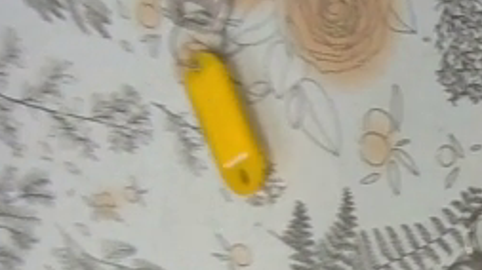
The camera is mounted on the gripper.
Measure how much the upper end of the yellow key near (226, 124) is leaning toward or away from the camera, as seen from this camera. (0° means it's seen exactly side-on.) Away by 11 deg
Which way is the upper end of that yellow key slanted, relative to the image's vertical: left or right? Left
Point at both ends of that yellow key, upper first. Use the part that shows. (196, 52) and (254, 192)
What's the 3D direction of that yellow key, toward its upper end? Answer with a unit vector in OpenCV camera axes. x=-0.35, y=-0.92, z=0.16
